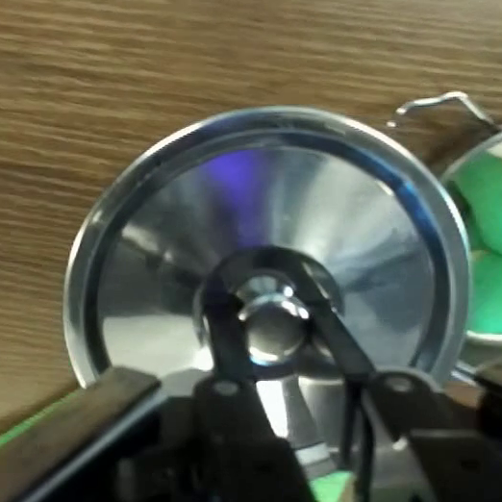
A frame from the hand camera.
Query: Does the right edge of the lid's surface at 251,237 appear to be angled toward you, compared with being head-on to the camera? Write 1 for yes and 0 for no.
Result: 0
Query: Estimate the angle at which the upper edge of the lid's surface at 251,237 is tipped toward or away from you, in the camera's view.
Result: 7 deg toward
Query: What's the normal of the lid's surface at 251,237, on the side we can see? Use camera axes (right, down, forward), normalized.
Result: [0.17, 0.14, -0.98]
